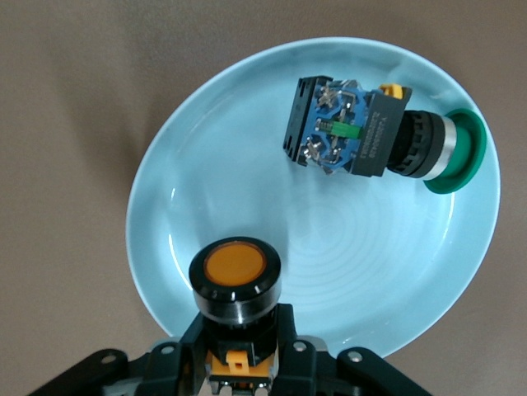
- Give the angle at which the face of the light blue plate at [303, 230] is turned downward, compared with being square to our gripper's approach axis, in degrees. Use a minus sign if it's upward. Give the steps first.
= Normal (right, down, forward): [0.13, 0.38, -0.92]
Fingers: [0.01, -0.08, 1.00]
Result: 18
